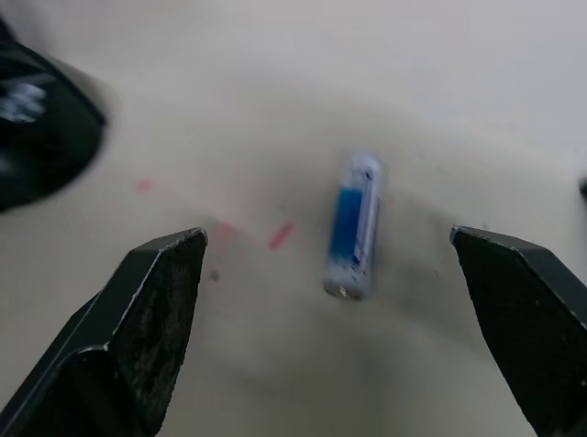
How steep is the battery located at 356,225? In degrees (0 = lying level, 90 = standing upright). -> 1°
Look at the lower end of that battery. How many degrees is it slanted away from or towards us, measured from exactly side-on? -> towards us by 35°
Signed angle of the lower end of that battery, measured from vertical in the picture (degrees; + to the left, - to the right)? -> 8
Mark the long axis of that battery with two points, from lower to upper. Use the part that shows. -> 345,298 and 366,152
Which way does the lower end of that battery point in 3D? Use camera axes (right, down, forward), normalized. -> x=-0.22, y=0.82, z=-0.53
